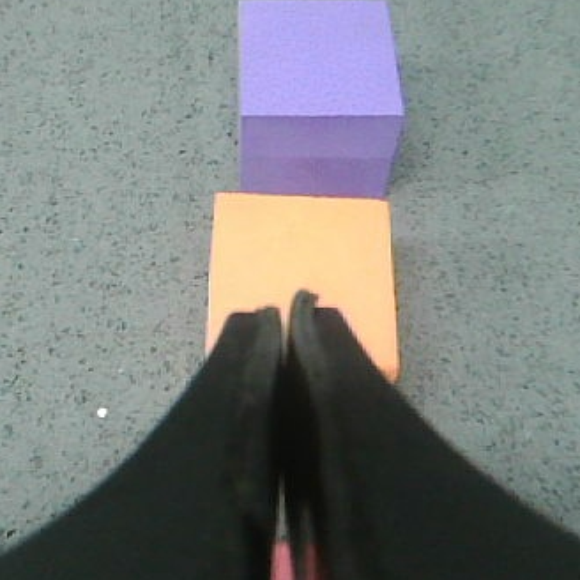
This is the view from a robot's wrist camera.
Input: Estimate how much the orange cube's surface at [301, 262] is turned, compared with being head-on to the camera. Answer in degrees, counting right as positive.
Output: 3
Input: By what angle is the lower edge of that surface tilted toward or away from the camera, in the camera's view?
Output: toward the camera by 28°
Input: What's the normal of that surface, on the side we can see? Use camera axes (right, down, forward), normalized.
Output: (0.03, -0.44, -0.90)
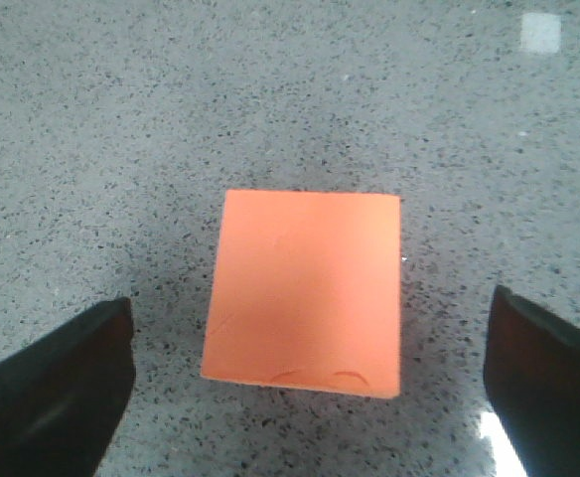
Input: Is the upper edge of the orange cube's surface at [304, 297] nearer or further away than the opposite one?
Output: further away
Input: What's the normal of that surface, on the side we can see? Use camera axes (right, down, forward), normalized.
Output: (-0.16, -0.30, -0.94)
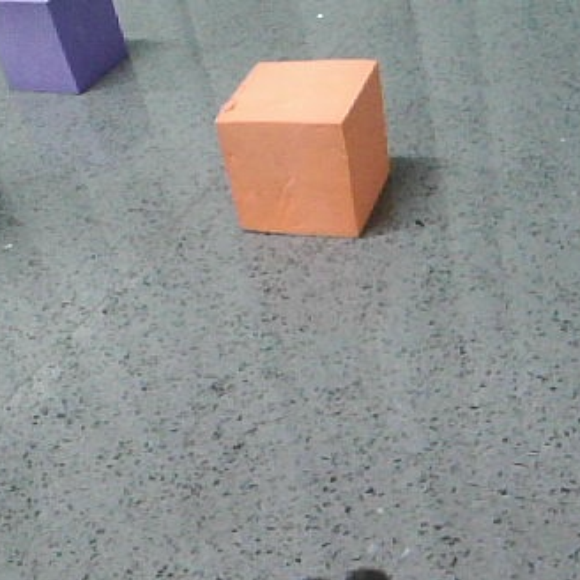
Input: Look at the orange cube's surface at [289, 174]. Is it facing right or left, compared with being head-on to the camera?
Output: left
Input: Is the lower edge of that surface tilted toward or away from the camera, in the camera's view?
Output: away from the camera
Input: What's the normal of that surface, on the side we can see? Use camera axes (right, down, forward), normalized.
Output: (-0.32, 0.62, -0.72)
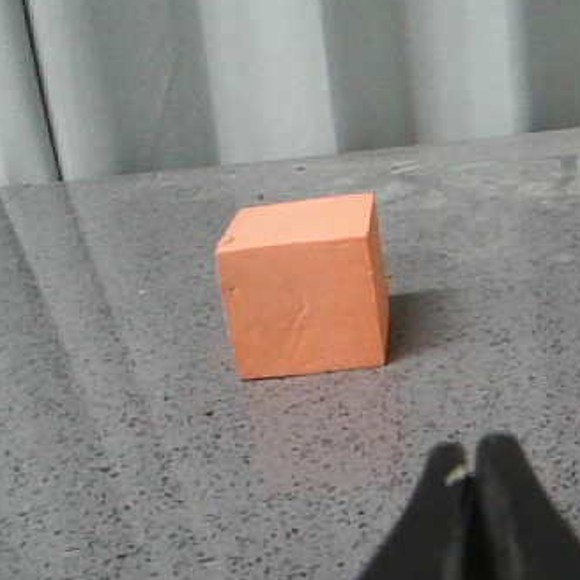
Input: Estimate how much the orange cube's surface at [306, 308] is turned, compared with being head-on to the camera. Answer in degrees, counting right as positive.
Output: -6
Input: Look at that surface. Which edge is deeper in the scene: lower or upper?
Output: the lower edge
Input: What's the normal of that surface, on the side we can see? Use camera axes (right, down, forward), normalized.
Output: (-0.12, 0.39, -0.91)
